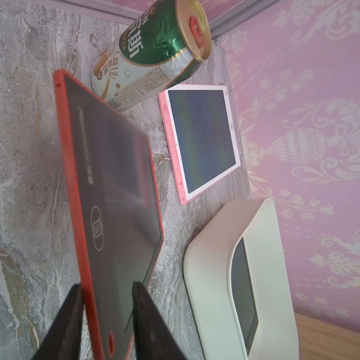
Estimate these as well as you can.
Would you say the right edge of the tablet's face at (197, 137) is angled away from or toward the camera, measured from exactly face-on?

Away.

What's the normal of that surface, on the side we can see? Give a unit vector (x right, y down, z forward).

x=0.85, y=-0.08, z=-0.53

